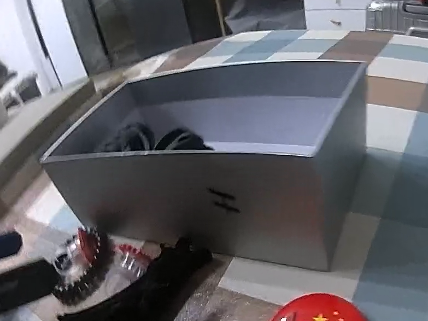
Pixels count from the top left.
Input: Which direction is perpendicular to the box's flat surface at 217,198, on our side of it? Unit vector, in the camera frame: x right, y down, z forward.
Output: [-0.47, 0.59, -0.66]
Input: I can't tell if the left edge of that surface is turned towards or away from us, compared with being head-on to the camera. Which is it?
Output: Away.
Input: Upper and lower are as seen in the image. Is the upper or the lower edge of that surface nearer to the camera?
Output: Upper.
